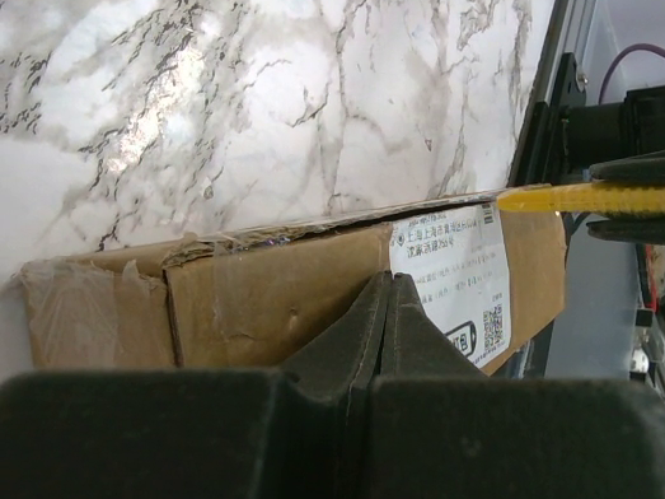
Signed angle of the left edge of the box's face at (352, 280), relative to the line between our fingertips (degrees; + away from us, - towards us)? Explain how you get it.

Normal (right, down, forward): [0.70, 0.00, -0.72]
Line between the fingertips: [0.99, 0.00, -0.16]
Result: -53

